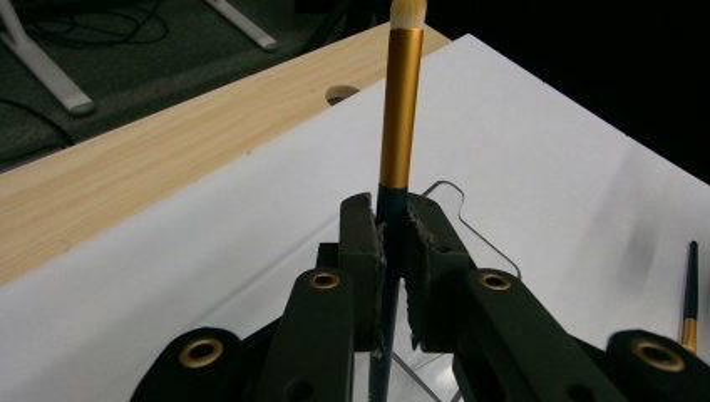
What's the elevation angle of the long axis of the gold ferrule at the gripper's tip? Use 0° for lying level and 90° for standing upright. 47 deg
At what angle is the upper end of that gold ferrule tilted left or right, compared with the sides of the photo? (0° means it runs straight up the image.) 5 deg right
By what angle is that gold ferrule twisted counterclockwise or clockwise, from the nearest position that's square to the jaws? 3 deg clockwise
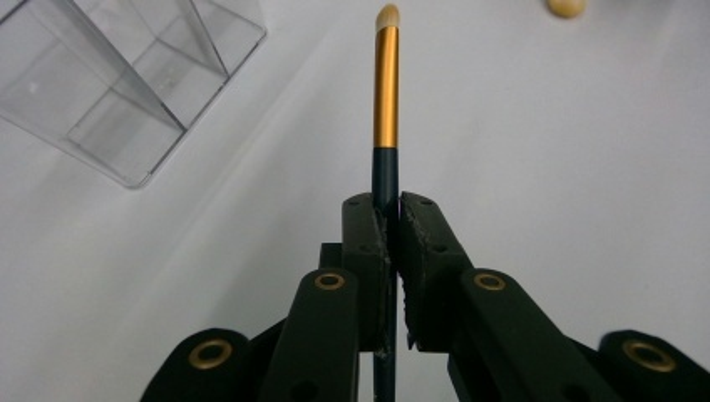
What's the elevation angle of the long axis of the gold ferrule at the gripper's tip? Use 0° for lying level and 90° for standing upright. 14 deg
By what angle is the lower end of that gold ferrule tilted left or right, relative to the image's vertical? 1 deg left
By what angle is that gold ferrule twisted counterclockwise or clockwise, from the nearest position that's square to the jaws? 2 deg clockwise
